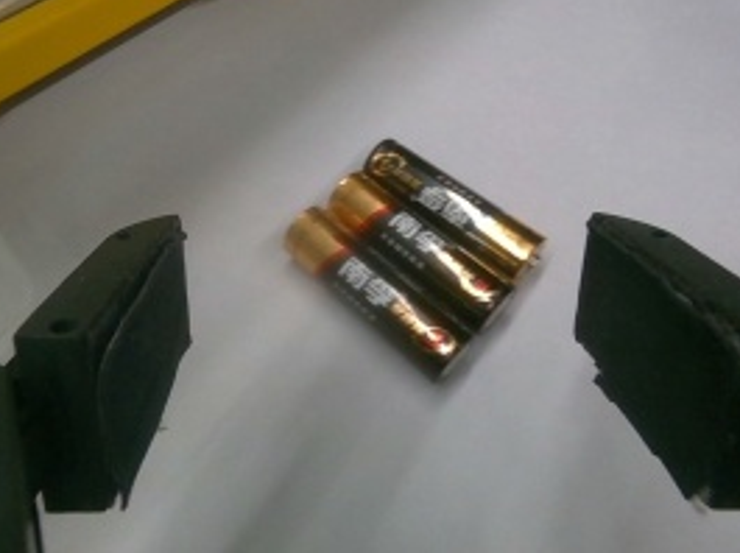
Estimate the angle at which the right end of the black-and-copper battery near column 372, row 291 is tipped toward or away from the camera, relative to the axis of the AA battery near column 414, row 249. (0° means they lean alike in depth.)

toward by 3 deg

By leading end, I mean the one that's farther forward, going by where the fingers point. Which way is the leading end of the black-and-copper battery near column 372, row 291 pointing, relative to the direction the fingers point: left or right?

left

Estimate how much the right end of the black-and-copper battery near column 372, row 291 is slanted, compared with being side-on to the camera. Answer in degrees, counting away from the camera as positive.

-20

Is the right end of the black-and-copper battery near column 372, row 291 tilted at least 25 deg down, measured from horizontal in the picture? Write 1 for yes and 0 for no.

1

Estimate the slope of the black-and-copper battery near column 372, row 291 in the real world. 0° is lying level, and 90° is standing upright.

4 deg

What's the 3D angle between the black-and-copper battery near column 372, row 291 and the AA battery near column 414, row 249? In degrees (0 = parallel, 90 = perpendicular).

4 deg

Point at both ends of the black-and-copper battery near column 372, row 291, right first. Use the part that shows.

column 456, row 359 and column 291, row 226

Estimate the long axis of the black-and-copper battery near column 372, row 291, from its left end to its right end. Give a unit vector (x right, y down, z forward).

[0.73, 0.58, -0.35]

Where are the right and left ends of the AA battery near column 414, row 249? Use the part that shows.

column 495, row 314 and column 337, row 188

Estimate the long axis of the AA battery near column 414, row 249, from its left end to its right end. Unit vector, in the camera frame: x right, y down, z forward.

[0.72, 0.62, -0.30]

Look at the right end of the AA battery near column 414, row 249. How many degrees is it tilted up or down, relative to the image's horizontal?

down by 39 deg

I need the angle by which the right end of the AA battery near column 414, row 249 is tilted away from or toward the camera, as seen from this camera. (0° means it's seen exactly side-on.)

toward by 17 deg

